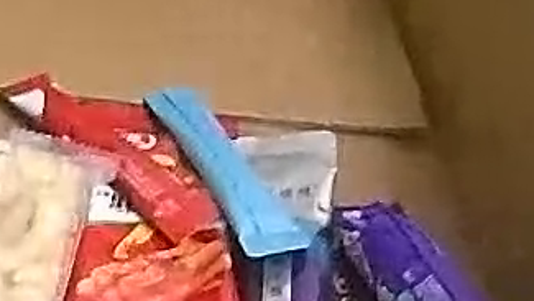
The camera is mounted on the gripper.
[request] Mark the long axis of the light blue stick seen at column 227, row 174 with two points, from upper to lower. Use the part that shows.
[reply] column 158, row 84 and column 294, row 265
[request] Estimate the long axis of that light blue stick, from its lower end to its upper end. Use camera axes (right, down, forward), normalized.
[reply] (-0.45, -0.55, 0.70)
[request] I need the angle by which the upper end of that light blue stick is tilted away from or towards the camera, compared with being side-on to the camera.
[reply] 46 degrees away from the camera
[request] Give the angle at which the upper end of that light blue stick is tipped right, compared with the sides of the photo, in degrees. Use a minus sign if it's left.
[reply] -37
